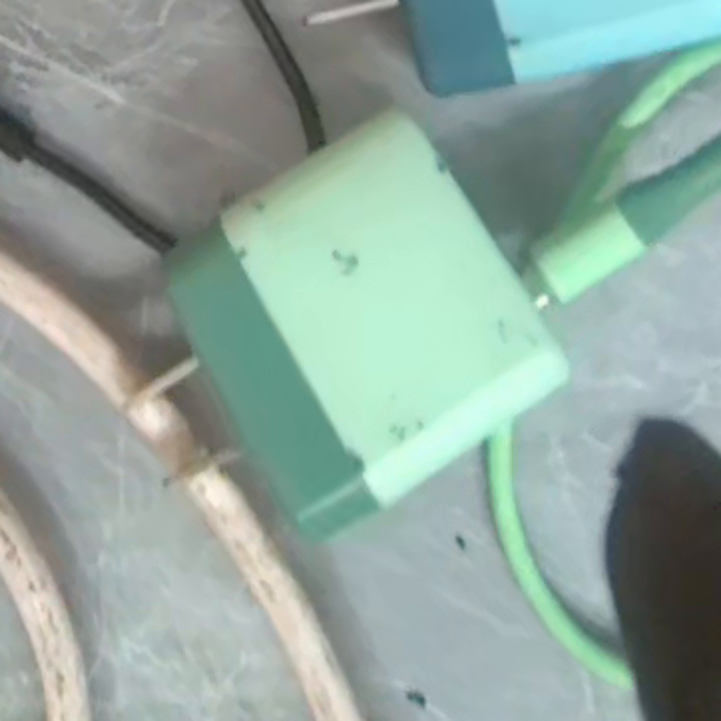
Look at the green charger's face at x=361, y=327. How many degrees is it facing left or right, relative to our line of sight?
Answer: left by 3°
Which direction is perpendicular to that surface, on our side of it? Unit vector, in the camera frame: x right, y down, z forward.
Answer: [-0.06, 0.12, -0.99]
